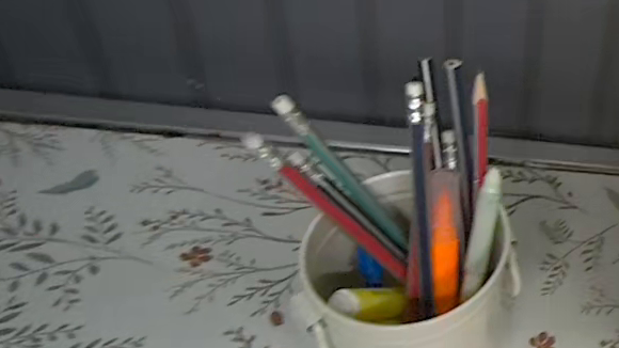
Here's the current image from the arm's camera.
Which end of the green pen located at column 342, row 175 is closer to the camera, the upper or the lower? Upper
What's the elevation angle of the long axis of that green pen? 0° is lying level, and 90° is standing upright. 58°
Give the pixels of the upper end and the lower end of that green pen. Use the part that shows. column 273, row 98 and column 406, row 247
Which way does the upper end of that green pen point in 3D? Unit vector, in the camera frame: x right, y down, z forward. x=-0.57, y=-0.69, z=-0.44
